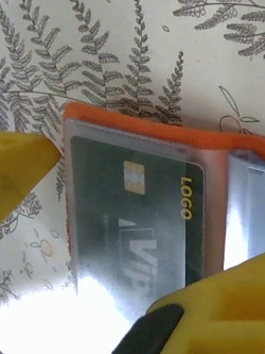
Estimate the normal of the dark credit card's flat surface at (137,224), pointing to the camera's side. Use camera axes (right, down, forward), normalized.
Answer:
(-0.69, 0.36, -0.62)
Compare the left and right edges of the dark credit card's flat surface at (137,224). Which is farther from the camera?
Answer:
the left edge
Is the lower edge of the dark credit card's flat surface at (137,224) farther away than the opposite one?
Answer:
yep
